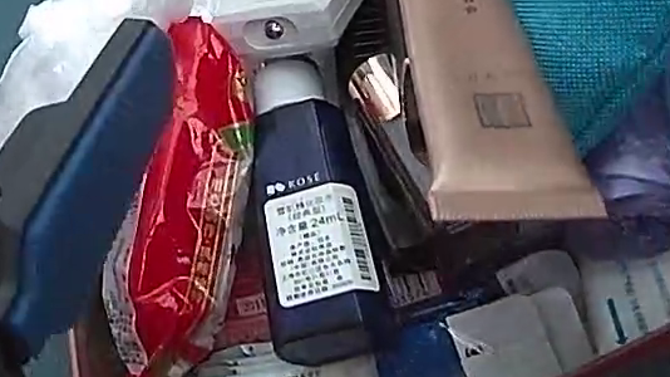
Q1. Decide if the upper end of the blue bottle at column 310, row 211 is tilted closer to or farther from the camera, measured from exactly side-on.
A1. Farther from the camera.

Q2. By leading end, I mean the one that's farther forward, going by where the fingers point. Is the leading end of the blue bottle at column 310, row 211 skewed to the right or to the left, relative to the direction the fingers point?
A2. To the left.

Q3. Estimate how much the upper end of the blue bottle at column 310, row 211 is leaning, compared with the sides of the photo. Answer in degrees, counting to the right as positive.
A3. -9

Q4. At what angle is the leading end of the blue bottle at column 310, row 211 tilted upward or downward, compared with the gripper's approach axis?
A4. 17° upward.

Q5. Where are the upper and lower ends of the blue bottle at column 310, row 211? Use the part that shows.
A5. column 287, row 58 and column 337, row 362

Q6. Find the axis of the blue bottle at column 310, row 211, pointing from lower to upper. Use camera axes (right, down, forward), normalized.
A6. (-0.15, -0.84, 0.52)

